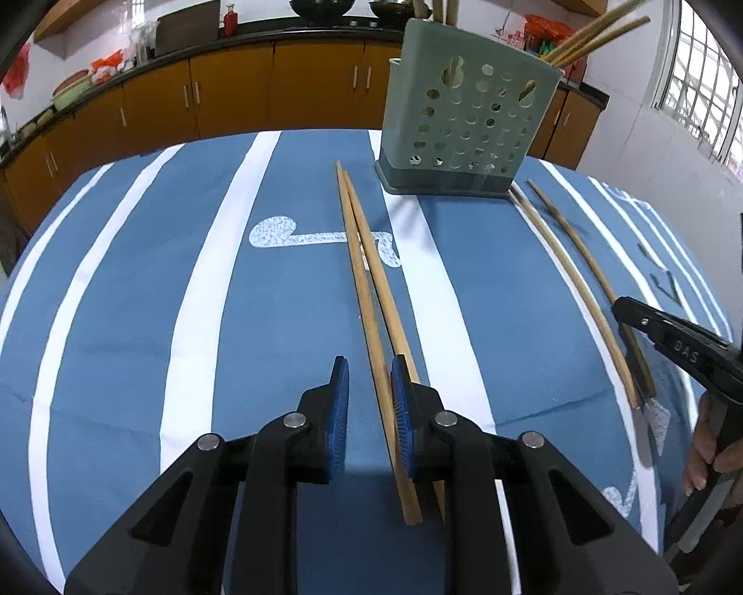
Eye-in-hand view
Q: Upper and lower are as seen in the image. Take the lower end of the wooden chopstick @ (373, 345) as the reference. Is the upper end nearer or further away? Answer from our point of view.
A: Further away
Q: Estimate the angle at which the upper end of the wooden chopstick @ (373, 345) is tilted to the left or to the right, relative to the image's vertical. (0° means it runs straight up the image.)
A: 11° to the left
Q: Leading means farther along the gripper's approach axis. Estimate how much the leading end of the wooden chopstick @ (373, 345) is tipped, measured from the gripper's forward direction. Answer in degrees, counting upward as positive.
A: 39
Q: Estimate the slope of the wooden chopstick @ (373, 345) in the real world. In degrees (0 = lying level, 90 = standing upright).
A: 1°
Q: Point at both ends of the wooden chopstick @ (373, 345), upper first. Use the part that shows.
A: (338, 161) and (410, 525)
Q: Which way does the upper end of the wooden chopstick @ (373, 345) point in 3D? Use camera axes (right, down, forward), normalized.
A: [-0.17, -0.81, 0.56]
